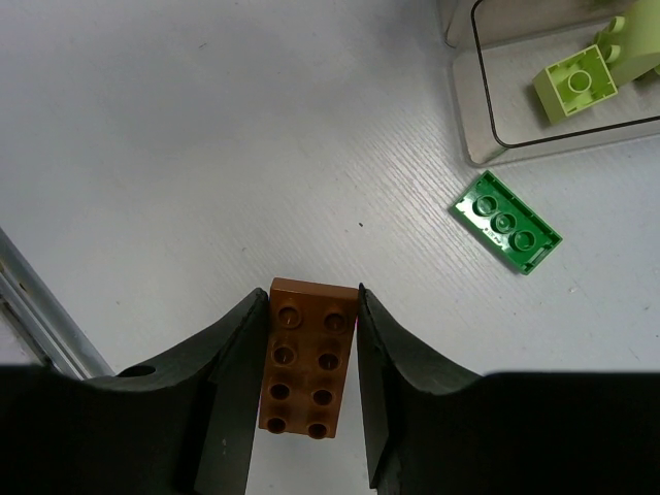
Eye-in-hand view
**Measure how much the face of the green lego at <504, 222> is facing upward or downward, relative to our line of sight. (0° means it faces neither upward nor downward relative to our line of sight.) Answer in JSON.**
{"direction": "none", "degrees": 0}

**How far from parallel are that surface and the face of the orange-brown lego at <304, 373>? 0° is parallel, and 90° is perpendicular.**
18°.

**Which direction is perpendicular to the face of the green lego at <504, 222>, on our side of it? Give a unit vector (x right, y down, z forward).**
(-0.16, 0.05, -0.99)

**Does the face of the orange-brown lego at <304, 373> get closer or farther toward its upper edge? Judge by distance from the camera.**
Closer.

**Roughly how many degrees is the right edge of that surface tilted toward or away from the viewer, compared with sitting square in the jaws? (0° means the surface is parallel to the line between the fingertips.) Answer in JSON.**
{"direction": "none", "degrees": 0}

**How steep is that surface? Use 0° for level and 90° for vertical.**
18°.

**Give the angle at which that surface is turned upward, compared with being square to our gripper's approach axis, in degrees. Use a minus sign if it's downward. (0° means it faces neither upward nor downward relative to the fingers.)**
32

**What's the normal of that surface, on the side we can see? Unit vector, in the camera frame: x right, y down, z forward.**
(0.00, 0.32, -0.95)

